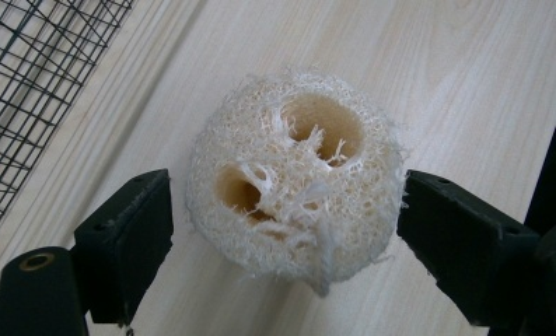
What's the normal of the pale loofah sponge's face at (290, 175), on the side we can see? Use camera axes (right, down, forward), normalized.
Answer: x=-0.05, y=-0.34, z=-0.94
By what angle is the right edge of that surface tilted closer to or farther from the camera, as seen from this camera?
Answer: Closer to the camera by 1 deg.
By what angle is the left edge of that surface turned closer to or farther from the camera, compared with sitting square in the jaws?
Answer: Farther from the camera by 6 deg.
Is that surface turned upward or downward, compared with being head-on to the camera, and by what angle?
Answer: Upward by 18 deg.
